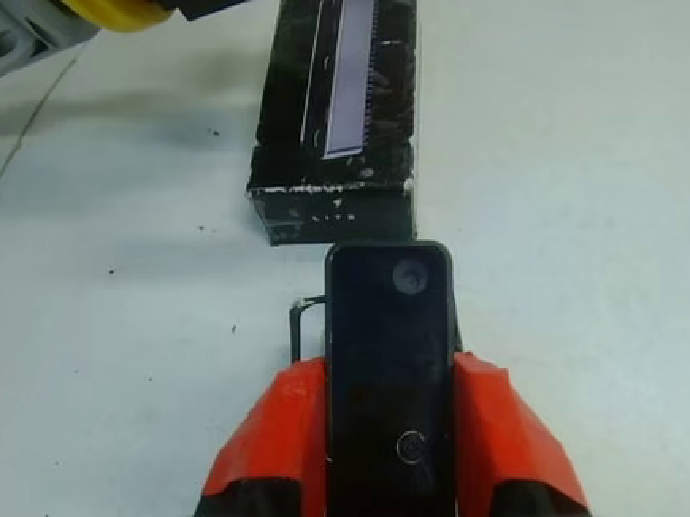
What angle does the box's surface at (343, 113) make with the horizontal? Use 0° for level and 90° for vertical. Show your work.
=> Normal (right, down, forward): x=-0.18, y=-0.62, z=-0.77
Up: x=-0.16, y=-0.61, z=-0.78
Result: 1 degree
